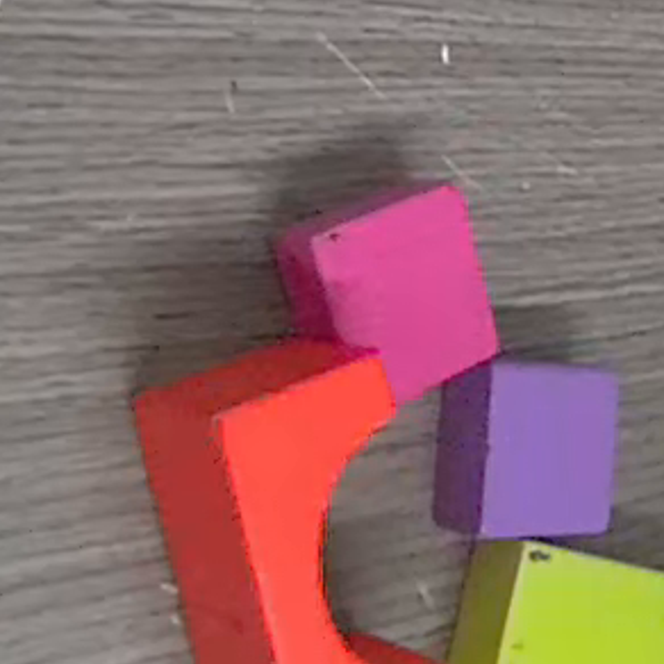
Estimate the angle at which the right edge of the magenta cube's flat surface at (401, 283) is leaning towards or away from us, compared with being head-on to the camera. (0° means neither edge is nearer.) 33° away.
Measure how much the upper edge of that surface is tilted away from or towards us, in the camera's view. 1° towards.
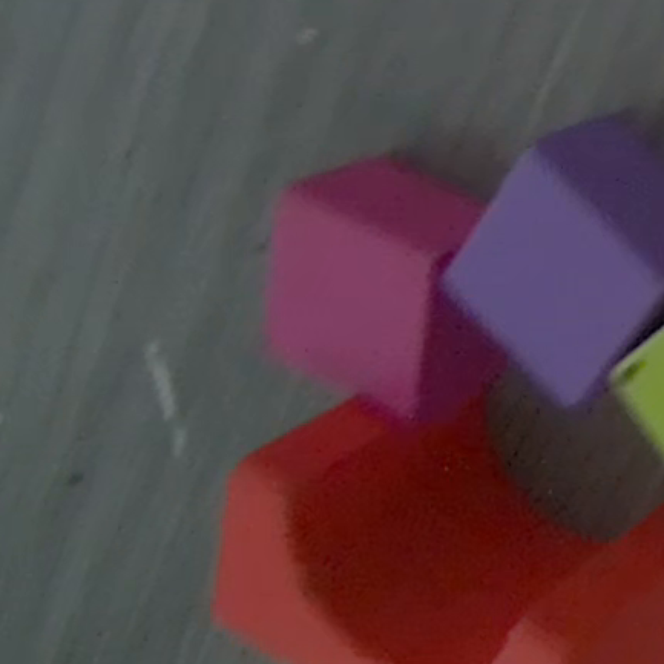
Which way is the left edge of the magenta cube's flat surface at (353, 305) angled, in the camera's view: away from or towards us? Away.
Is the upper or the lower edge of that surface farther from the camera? Lower.
